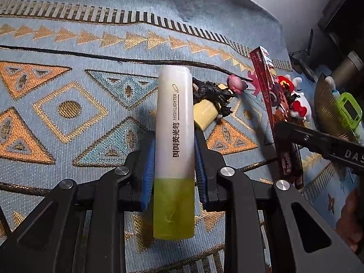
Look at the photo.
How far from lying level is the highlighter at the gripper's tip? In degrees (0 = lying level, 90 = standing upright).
11°
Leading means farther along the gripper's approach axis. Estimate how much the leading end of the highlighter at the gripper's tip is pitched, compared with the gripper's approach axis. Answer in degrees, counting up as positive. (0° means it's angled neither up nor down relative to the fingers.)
44
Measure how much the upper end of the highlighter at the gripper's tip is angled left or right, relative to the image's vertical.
1° right
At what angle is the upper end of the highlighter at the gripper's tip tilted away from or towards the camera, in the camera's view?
13° away from the camera
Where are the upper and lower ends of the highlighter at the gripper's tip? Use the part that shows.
column 175, row 65 and column 172, row 240
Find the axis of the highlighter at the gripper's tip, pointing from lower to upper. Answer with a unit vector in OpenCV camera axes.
(0.00, -0.96, 0.28)
